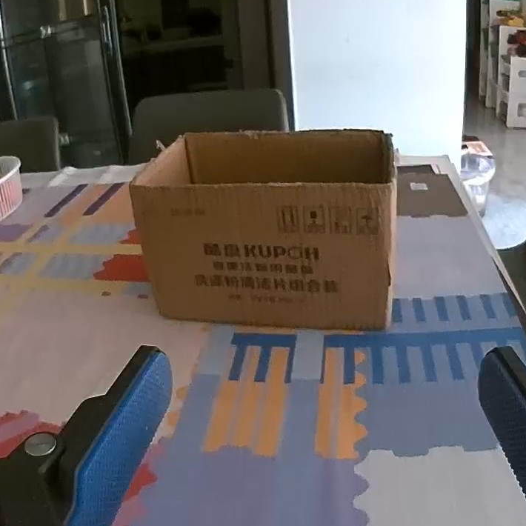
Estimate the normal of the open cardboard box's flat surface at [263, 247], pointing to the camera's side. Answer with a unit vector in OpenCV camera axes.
(-0.22, 0.56, -0.80)
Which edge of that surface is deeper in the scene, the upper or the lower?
Lower.
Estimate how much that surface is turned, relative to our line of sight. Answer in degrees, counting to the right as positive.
-15
